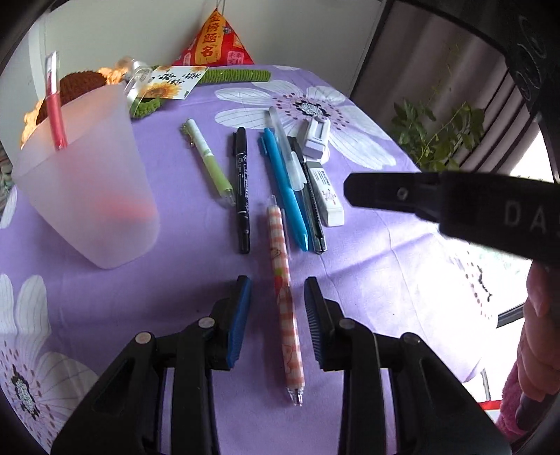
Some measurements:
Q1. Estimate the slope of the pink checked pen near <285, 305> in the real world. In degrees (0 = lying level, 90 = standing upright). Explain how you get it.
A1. Ends: lower <298, 406>; upper <273, 203>
Axis, upper to lower (right, down, forward): x=0.11, y=0.86, z=-0.50
Up: x=0.18, y=-0.52, z=-0.83
Result: 1°.

